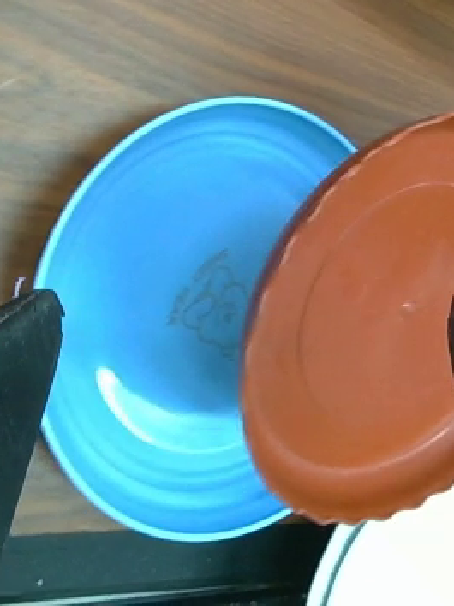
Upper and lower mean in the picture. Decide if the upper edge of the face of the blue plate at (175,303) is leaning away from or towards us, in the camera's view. towards
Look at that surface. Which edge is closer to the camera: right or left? left
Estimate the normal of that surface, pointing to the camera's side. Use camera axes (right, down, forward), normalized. [0.53, 0.14, -0.83]
